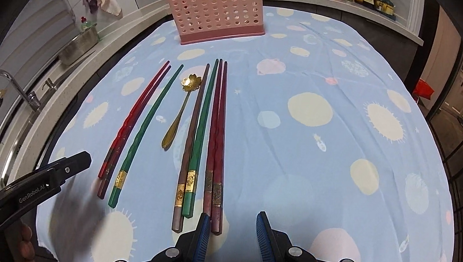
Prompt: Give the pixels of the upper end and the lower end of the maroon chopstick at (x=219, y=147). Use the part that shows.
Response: (x=225, y=61) and (x=216, y=235)

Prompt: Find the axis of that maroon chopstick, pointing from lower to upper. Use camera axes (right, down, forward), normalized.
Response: x=0.01, y=-0.75, z=0.66

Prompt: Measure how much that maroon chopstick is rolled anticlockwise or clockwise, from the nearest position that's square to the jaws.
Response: 0°

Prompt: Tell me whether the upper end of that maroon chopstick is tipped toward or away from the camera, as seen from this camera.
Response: away from the camera

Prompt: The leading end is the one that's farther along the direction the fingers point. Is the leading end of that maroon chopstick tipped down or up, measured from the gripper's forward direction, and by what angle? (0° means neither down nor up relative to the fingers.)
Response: up by 48°

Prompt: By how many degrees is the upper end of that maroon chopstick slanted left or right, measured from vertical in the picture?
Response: right by 3°

